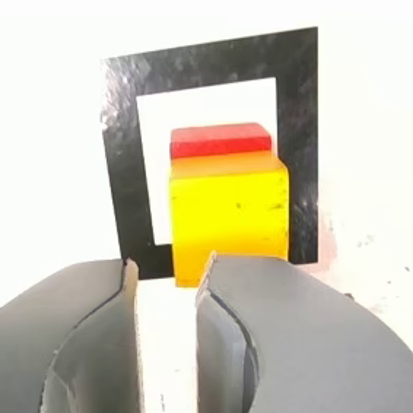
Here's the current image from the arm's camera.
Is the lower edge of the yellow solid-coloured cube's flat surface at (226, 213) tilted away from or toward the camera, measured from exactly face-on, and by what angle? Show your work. Normal (right, down, forward): (0.01, 0.12, -0.99)
Result: 8 degrees away
